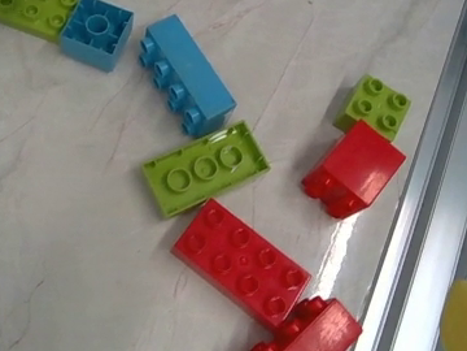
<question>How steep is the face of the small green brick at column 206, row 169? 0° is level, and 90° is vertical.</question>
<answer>4 deg</answer>
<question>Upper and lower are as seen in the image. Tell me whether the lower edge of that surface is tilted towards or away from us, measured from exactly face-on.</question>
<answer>Towards</answer>
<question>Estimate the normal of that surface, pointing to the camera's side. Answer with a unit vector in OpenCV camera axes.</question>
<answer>[0.17, -0.34, -0.93]</answer>
